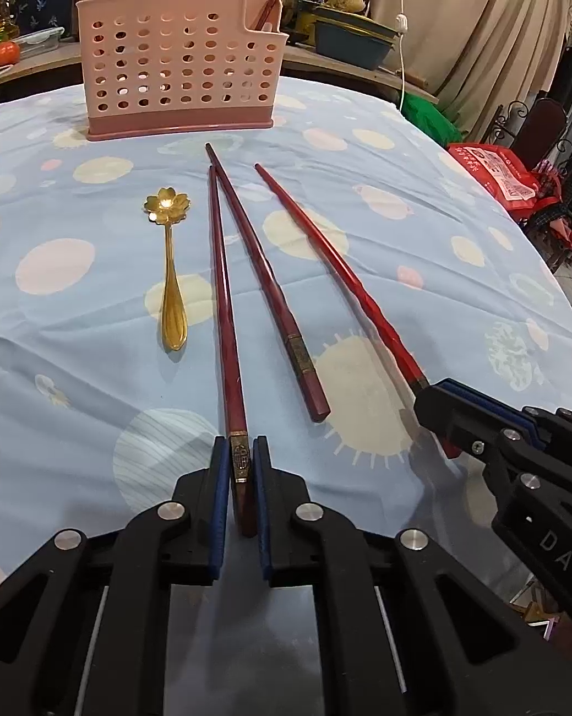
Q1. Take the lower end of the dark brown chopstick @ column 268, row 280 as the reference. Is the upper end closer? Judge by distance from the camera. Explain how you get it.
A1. Ends: upper column 206, row 143; lower column 323, row 420
Axis, lower to upper (right, down, forward): (-0.32, -0.85, 0.42)
Result: no

